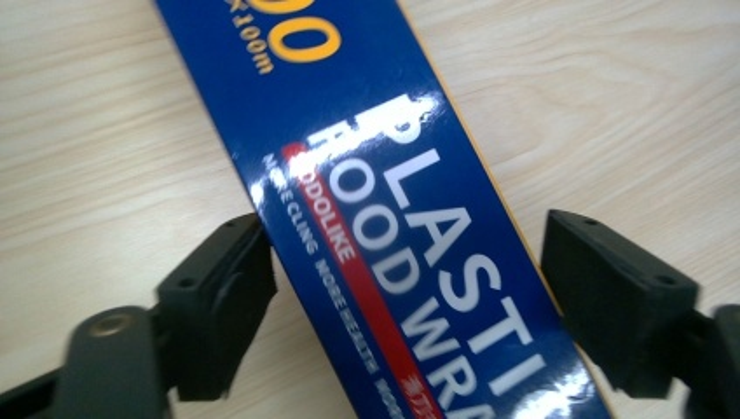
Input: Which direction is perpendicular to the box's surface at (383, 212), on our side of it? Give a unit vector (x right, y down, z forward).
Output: [0.09, -0.07, -0.99]
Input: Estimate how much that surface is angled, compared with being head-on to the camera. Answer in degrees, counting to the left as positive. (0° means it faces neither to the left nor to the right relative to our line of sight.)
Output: -7
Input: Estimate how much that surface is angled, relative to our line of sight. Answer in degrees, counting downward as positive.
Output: -4
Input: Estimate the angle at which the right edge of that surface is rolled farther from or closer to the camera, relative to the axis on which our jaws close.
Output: farther from the camera by 5°
